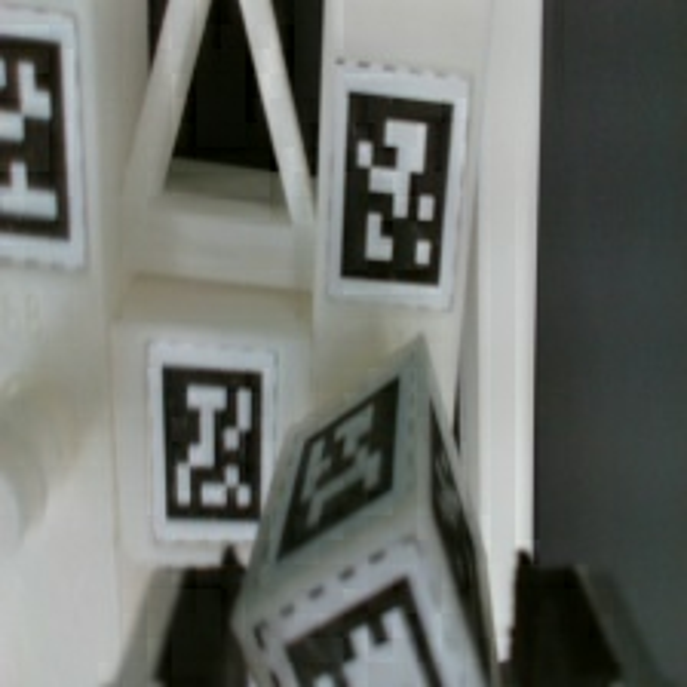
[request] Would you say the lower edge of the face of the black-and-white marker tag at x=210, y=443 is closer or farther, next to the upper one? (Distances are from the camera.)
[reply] Farther.
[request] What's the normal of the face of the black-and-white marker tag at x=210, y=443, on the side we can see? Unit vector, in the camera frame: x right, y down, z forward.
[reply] (0.06, 0.36, -0.93)
